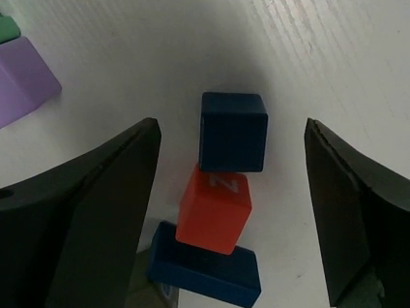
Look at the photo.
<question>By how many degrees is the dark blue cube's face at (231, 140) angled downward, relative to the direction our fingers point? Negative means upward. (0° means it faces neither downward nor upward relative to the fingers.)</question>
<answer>-35</answer>
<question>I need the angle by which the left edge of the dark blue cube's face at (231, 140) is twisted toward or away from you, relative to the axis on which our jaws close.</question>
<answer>Toward by 5 degrees.</answer>
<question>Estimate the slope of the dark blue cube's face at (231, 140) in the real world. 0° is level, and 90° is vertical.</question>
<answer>0 degrees.</answer>
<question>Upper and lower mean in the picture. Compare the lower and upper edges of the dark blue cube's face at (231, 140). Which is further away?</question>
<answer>Lower.</answer>
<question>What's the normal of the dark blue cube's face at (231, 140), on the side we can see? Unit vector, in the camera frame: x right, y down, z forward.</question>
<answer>[-0.02, 0.44, -0.90]</answer>
